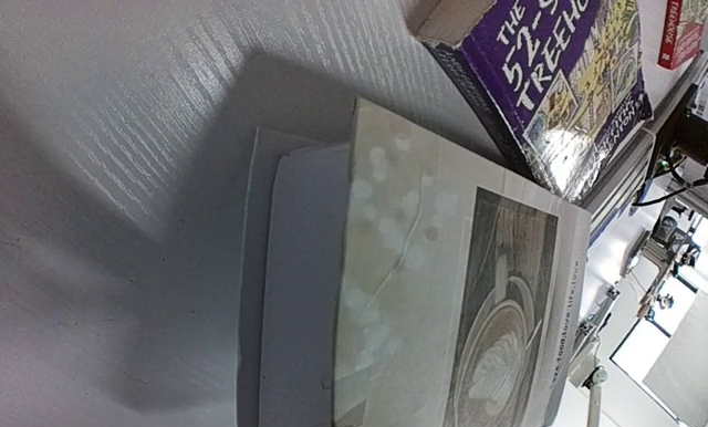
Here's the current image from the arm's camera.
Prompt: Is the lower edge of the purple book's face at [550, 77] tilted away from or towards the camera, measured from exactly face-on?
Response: Away.

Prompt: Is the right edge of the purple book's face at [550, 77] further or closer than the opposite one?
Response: Further.

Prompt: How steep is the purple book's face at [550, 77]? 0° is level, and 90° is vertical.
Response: 1 degree.

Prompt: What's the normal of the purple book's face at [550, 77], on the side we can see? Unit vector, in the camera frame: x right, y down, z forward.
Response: (0.54, 0.49, -0.69)

